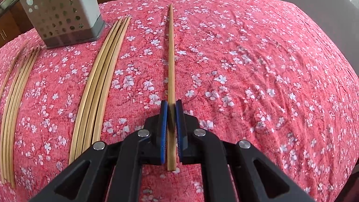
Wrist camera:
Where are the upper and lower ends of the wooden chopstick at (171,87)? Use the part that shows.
(171,3) and (171,170)
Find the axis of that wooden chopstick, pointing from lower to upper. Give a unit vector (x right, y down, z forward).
x=-0.03, y=-0.88, z=0.47
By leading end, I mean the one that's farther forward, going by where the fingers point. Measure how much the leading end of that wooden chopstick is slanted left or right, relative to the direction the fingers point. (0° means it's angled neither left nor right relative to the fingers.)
0°
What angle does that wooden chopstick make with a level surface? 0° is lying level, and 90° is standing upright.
1°
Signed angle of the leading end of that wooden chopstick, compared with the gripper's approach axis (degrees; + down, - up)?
-34
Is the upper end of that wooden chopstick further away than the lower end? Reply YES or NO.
YES
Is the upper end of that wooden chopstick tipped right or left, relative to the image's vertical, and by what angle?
0°
